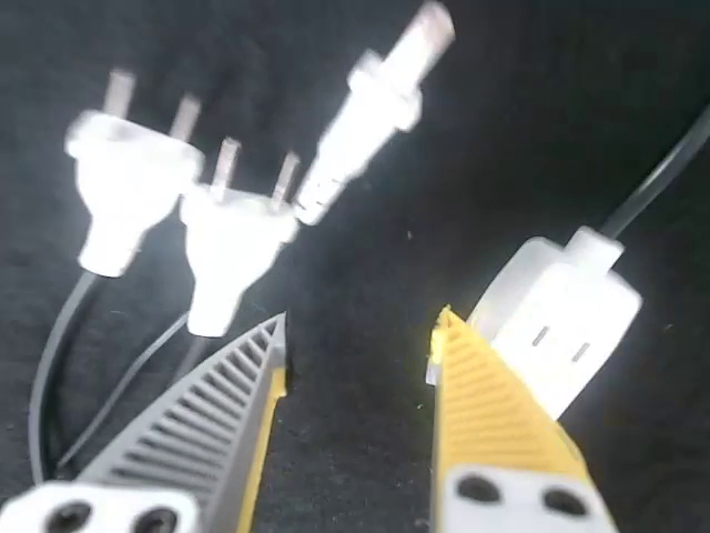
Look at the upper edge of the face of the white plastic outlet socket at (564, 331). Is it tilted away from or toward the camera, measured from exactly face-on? toward
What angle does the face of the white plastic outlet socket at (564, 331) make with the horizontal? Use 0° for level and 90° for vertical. 4°
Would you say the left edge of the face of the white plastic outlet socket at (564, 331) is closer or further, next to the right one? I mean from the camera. closer
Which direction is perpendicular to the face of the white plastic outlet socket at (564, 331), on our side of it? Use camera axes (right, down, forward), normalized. (0.08, 0.37, -0.93)
